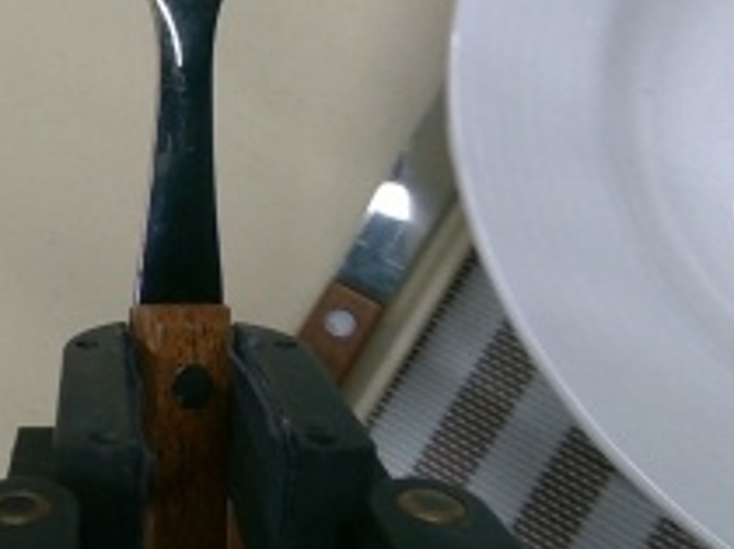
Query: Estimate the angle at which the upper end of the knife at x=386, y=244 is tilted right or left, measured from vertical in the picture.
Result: 27 degrees right.
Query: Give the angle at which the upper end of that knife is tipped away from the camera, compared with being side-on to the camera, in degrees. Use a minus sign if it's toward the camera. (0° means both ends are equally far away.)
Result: 33
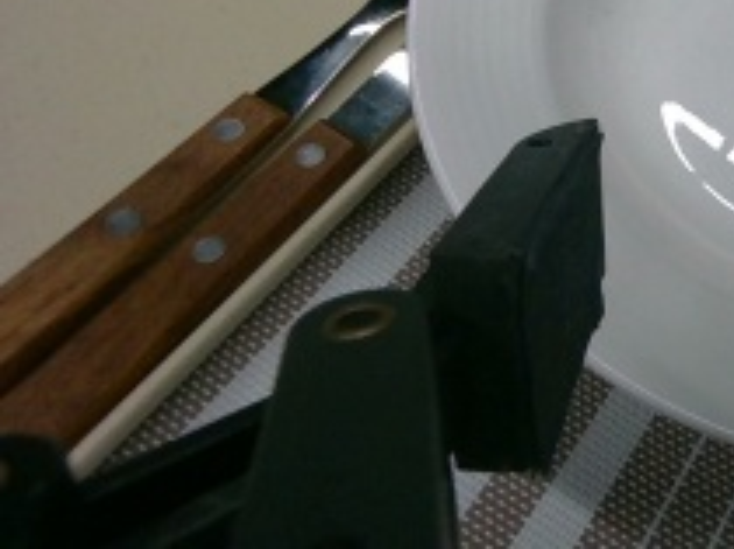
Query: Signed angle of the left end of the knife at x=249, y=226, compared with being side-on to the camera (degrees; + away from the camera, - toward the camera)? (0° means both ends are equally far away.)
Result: -11
